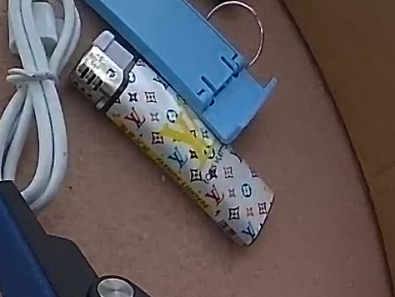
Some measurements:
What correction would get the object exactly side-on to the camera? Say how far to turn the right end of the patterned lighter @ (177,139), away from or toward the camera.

turn it toward the camera by 10 deg

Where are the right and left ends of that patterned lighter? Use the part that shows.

(264,228) and (83,54)

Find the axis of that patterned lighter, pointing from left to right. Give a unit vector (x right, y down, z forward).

(0.73, 0.65, 0.20)

